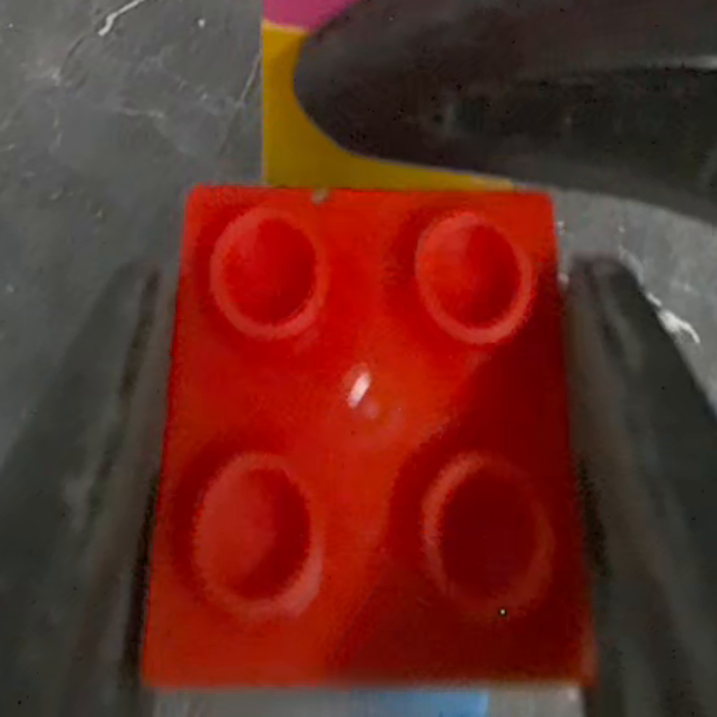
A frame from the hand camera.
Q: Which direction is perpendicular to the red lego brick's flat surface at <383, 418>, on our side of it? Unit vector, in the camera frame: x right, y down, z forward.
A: (0.02, -0.15, -0.99)
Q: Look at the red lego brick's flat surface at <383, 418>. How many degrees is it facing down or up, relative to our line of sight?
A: 7 deg up
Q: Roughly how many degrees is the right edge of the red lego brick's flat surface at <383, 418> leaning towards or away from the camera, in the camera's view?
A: 2 deg away from the camera
